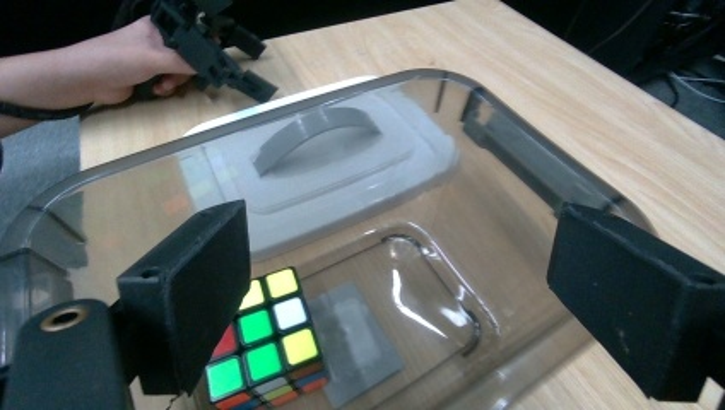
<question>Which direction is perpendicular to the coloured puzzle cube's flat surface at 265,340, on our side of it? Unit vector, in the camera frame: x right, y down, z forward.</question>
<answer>[0.02, -0.62, -0.79]</answer>
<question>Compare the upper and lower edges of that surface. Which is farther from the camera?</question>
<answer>Upper</answer>
